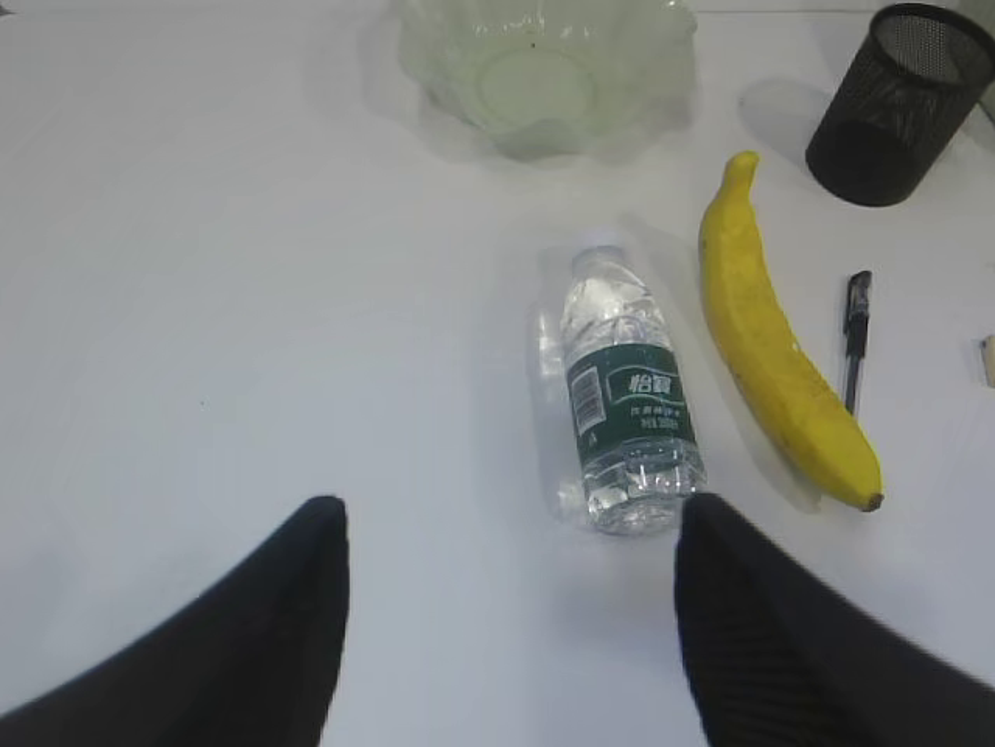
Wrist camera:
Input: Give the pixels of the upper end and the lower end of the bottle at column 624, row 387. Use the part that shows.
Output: column 593, row 248 and column 657, row 532
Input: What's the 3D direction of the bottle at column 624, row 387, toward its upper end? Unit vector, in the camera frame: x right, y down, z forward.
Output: [-0.10, -0.85, 0.52]
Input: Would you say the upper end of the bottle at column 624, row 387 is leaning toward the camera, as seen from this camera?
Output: nope
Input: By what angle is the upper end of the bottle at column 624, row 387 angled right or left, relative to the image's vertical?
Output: left by 13 deg
